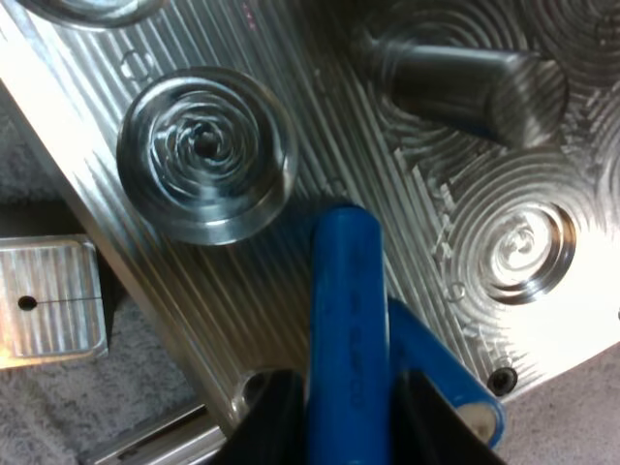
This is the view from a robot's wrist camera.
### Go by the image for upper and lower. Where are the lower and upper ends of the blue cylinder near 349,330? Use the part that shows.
353,464 and 345,207

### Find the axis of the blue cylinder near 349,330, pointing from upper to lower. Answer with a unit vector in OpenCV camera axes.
x=-0.03, y=0.64, z=-0.77

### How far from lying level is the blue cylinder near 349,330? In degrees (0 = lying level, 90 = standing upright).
65°.

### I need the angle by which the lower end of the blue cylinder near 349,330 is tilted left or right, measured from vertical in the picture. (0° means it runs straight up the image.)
2° right.

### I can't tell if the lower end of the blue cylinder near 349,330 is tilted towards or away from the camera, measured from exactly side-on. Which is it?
Towards.

